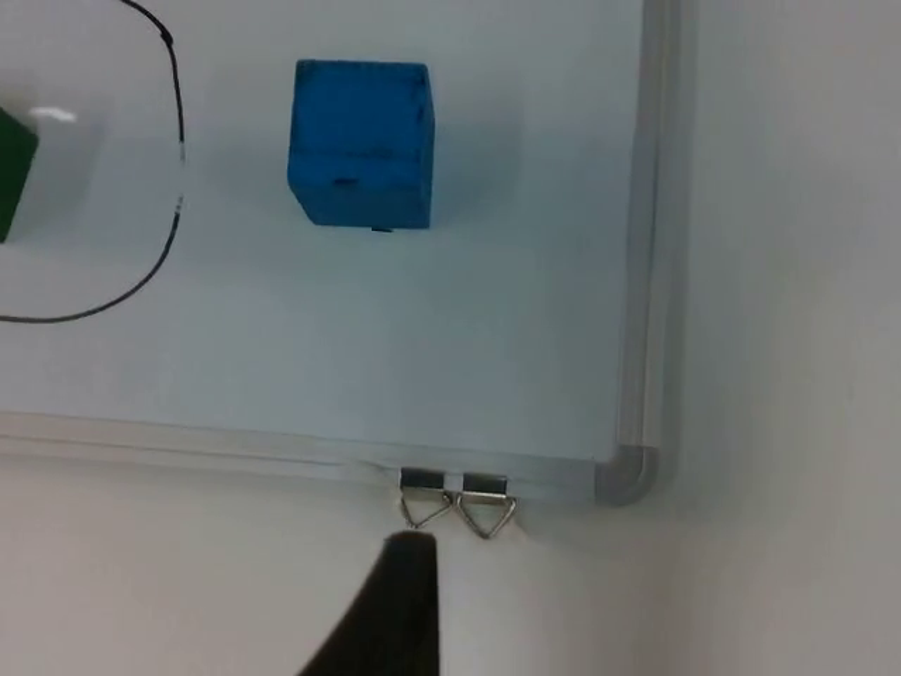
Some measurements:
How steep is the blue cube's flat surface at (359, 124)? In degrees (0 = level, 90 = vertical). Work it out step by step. Normal (right, down, forward): x=-0.06, y=-0.20, z=-0.98
Up: x=-0.05, y=-0.18, z=-0.98
Result: 1°
